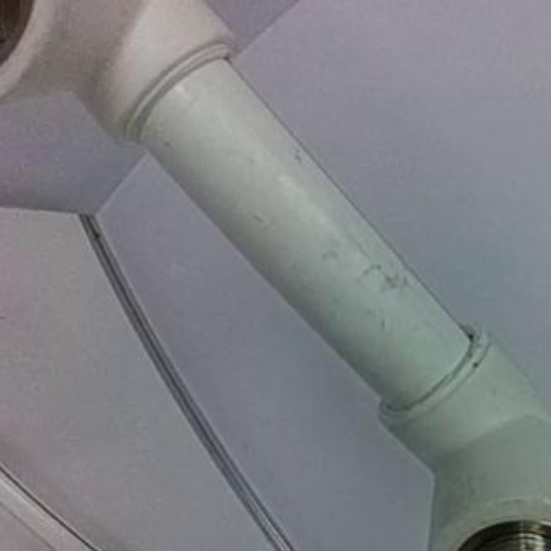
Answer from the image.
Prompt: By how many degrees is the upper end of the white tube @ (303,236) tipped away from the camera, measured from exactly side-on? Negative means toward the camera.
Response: -1

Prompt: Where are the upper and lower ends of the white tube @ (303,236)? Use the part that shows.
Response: (171,87) and (438,383)

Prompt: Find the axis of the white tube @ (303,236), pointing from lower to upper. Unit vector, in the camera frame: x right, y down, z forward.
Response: [-0.69, -0.72, -0.04]

